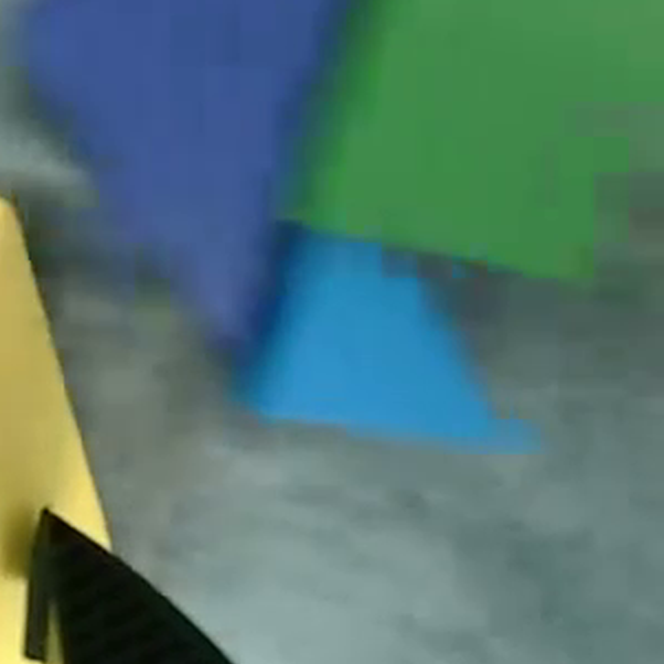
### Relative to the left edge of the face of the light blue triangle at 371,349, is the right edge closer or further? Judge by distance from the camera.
Further

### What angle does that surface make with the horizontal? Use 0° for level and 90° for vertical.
4°

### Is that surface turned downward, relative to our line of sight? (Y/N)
Y

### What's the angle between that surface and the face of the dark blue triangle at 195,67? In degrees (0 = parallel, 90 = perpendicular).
5°

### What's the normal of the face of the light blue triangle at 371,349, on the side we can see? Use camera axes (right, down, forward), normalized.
x=0.49, y=0.40, z=-0.78

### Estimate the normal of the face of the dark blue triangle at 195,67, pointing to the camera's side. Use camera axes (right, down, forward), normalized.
x=0.41, y=0.41, z=-0.81

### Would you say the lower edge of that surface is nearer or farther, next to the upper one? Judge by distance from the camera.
Farther

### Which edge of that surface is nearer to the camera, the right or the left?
Left

